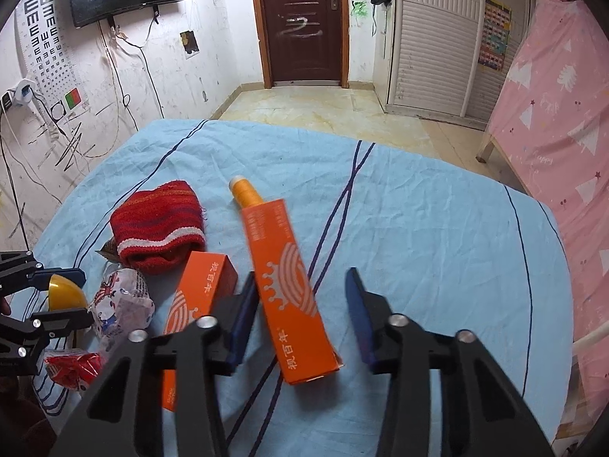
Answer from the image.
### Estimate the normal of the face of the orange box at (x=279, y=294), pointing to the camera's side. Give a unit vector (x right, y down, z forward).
(0.00, -0.46, -0.89)

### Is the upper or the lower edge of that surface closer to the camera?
The lower edge.

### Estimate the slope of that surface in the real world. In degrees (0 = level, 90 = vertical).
9 degrees.

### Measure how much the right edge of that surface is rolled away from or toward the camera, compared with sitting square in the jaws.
Toward the camera by 1 degree.

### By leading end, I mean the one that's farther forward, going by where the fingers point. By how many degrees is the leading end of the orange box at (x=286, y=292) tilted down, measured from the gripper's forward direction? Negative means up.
-45

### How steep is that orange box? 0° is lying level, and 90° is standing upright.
9 degrees.

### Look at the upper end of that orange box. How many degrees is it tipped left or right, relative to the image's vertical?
Left by 17 degrees.

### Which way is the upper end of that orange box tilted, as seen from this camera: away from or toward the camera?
Away from the camera.

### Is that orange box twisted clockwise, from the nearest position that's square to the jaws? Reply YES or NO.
NO

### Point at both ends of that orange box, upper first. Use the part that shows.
(x=260, y=203) and (x=314, y=379)

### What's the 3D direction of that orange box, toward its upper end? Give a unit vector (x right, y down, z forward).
(-0.30, -0.85, 0.44)

